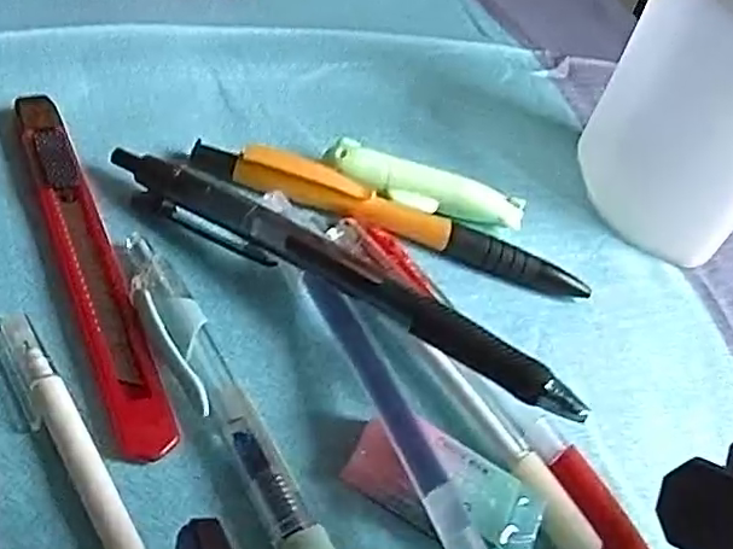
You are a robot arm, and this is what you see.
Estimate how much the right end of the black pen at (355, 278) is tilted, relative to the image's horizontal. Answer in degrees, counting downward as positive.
29
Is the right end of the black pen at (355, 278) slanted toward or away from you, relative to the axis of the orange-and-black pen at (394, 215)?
toward
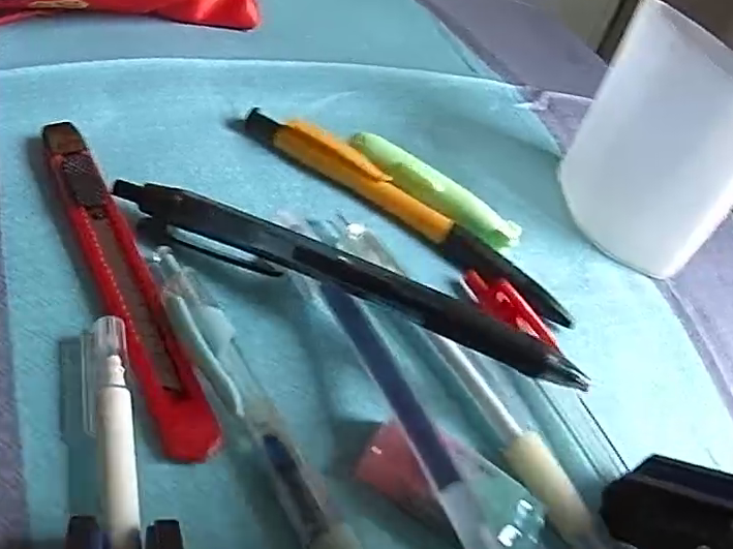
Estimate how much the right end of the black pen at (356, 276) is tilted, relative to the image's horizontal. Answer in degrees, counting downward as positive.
23
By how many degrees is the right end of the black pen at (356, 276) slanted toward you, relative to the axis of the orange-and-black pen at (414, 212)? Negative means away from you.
1
